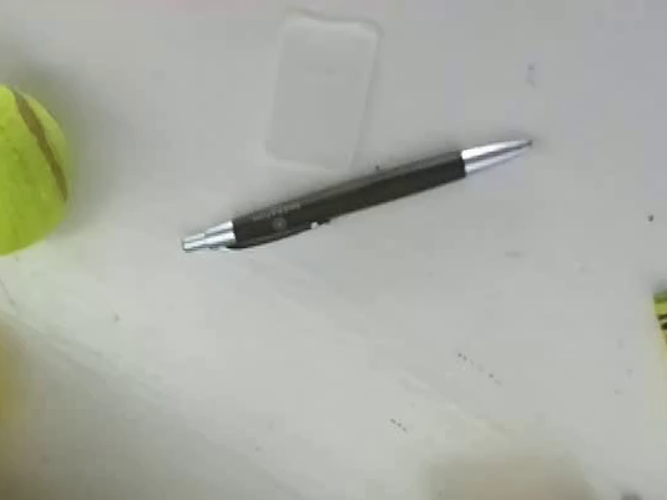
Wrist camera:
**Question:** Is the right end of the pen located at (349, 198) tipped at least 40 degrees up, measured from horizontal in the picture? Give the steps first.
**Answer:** Ends: right (531, 139); left (183, 251)
Result: no

